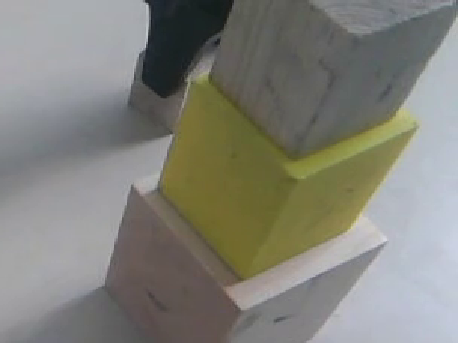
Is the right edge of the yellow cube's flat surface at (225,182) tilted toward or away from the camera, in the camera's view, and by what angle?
50 degrees toward
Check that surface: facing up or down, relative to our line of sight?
Down
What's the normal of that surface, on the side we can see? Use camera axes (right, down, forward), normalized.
[-0.72, 0.31, -0.62]
